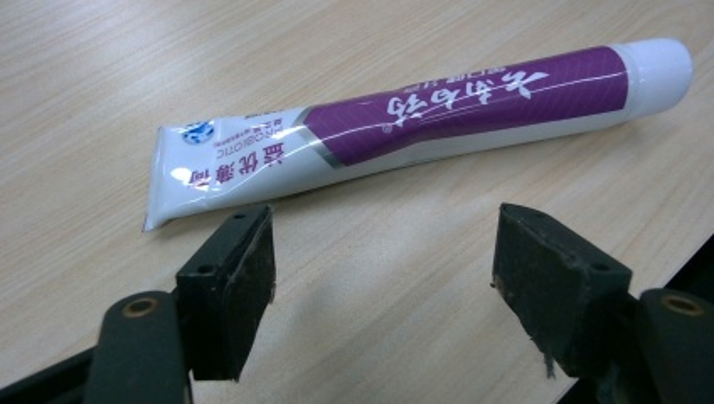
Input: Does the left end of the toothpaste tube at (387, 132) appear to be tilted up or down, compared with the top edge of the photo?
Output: down
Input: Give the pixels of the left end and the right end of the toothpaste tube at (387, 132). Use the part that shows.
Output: (131, 184) and (691, 71)
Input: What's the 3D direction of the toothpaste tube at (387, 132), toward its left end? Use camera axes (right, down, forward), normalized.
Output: x=-0.98, y=0.18, z=0.10
